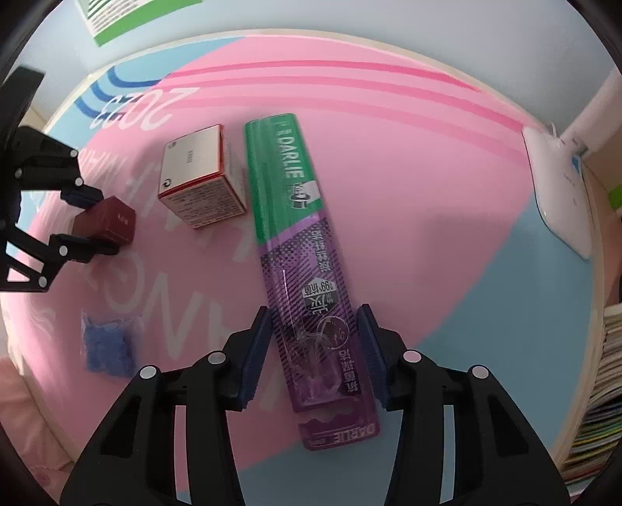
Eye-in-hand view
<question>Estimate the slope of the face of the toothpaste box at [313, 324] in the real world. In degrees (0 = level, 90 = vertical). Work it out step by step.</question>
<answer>Normal (right, down, forward): [-0.08, -0.33, -0.94]
Up: [-0.04, -0.29, -0.96]
Result: 3 degrees.</answer>
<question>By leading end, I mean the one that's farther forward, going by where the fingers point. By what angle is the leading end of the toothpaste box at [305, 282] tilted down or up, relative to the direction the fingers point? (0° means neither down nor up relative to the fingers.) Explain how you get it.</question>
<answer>Ends: upper [269, 116]; lower [345, 444]
Axis, lower to upper (right, down, forward): [-0.22, -0.92, 0.33]
Fingers: [0.01, -0.25, 0.97]
Result: Up by 56 degrees.</answer>
